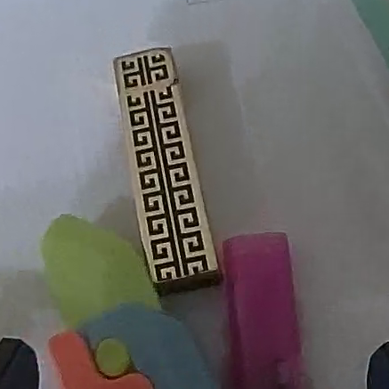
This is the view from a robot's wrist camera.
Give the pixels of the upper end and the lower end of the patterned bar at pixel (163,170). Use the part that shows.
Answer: (143,50) and (185,290)
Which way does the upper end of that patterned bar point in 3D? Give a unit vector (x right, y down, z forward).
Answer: (-0.18, -0.91, 0.38)
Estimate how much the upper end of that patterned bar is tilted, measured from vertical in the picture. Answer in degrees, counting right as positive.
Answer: -10
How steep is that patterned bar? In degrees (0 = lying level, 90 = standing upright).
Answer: 0°
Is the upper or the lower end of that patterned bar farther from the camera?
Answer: Upper
